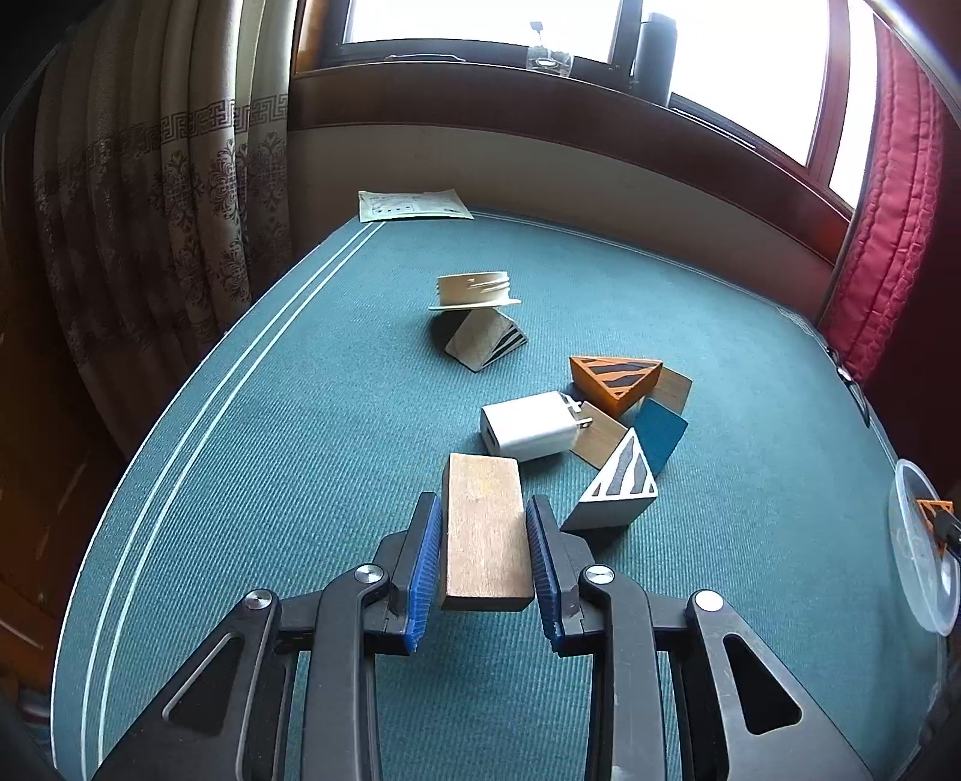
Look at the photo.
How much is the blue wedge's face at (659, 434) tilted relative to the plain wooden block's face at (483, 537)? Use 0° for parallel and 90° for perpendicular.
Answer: 54 degrees
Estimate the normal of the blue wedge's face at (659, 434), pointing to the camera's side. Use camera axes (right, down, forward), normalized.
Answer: x=-0.33, y=-0.19, z=-0.92
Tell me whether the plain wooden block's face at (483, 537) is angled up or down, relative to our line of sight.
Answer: Up
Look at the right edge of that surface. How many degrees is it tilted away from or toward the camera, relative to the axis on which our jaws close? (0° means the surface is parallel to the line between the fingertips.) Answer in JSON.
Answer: {"direction": "away", "degrees": 11}
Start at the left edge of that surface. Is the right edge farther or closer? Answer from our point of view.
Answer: Farther
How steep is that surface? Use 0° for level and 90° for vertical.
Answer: 11 degrees
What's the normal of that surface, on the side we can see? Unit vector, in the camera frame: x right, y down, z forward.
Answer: x=0.21, y=-0.81, z=-0.55
